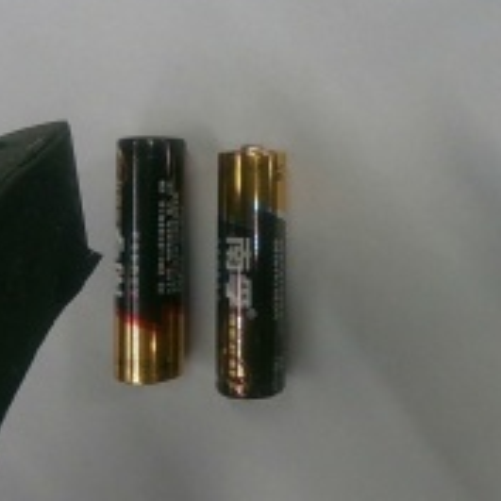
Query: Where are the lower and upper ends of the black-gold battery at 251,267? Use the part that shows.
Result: 256,396 and 247,145
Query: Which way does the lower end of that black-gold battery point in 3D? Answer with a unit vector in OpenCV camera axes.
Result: [0.04, 0.99, 0.09]
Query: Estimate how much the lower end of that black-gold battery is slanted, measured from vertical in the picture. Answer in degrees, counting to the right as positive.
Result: 2
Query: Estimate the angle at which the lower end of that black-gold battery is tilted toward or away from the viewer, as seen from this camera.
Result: 7 degrees away.
